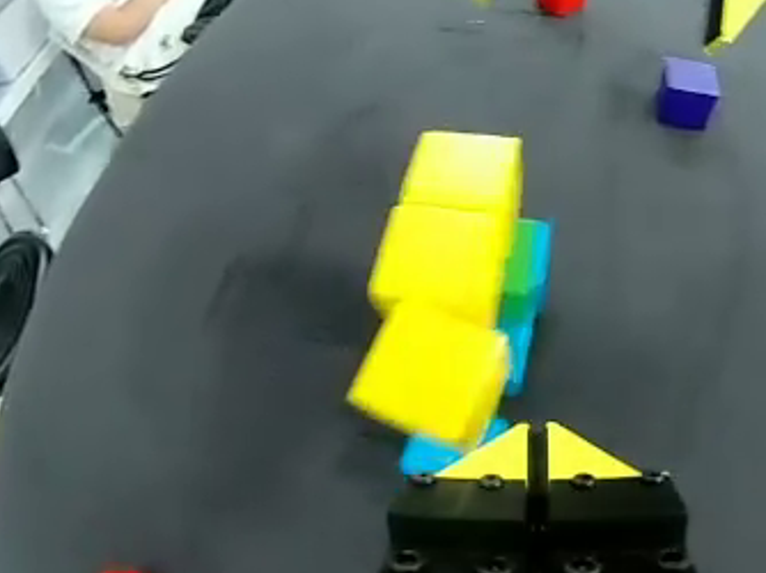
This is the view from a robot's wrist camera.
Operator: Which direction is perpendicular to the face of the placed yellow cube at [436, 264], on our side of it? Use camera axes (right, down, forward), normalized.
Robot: (-0.24, -0.42, -0.87)
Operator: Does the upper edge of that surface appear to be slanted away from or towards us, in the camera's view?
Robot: away
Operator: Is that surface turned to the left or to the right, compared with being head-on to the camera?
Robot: left
